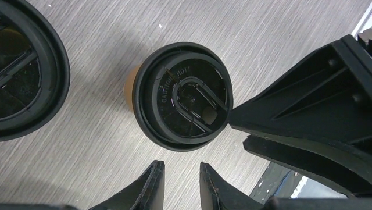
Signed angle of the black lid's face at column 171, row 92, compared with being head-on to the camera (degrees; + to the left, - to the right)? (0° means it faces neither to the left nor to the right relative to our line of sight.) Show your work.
Normal (right, down, forward): [0.41, 0.07, -0.91]
Result: -21
